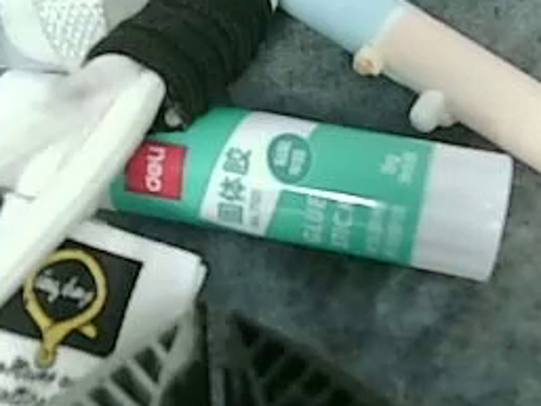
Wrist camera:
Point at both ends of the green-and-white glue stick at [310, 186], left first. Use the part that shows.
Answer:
[115, 155] and [505, 217]
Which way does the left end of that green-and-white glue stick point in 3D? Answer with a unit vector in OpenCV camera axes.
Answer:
(-0.97, -0.16, 0.18)
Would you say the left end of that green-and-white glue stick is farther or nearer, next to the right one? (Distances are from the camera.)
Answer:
farther
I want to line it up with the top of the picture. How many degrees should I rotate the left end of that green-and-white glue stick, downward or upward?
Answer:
turn it 9° down
